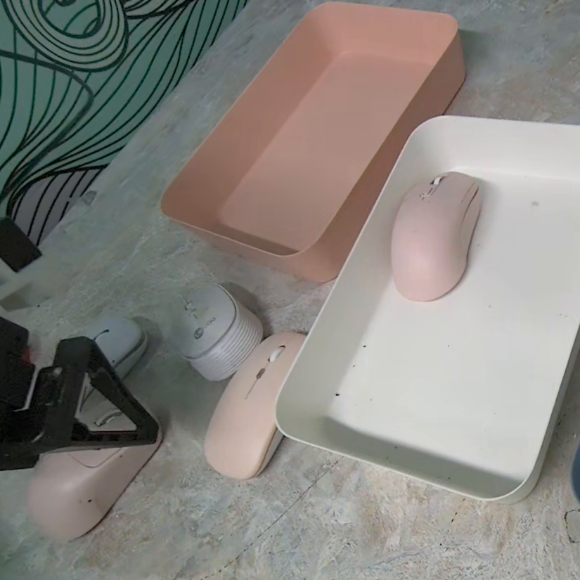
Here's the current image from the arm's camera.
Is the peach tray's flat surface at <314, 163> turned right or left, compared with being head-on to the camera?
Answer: left
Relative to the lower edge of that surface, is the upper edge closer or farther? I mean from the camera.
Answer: farther
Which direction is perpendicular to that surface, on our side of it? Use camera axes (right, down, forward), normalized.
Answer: [-0.56, -0.55, -0.62]
